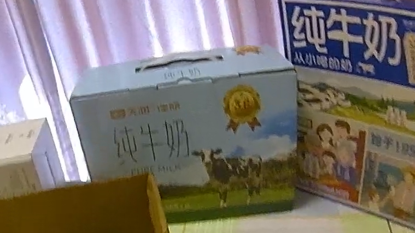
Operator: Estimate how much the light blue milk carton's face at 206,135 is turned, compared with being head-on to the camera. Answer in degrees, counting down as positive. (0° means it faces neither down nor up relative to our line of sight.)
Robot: 26
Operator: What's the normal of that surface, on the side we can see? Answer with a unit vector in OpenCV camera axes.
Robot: (0.13, 0.39, -0.91)
